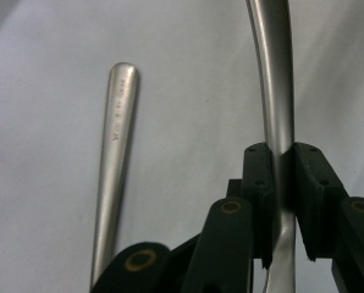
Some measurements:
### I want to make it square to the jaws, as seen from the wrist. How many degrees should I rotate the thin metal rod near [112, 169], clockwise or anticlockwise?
Turn it 5 deg anticlockwise

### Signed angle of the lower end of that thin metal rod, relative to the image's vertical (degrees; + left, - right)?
6

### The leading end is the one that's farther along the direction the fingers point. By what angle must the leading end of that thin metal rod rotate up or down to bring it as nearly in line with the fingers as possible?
Turn it 70 deg down

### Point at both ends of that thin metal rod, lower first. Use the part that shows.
[99, 285] and [124, 63]

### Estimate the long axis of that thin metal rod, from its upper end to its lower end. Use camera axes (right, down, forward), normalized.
[-0.10, 1.00, -0.02]

